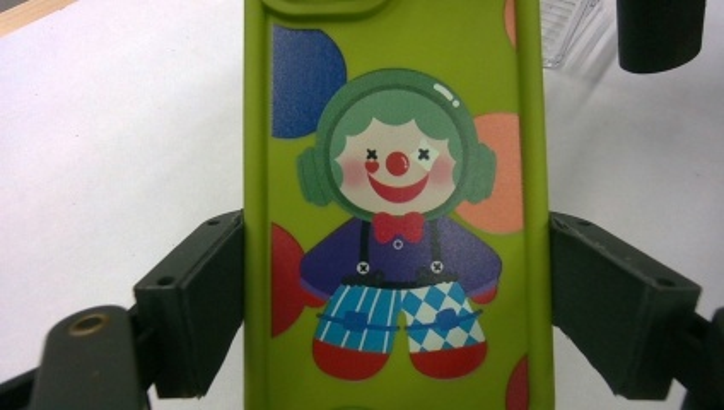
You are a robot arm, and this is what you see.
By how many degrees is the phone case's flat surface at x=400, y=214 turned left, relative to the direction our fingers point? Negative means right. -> 0
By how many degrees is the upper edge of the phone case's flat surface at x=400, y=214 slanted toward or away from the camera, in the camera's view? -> 1° away.
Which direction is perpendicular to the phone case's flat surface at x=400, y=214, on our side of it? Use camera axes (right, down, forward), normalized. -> [0.00, -0.05, -1.00]
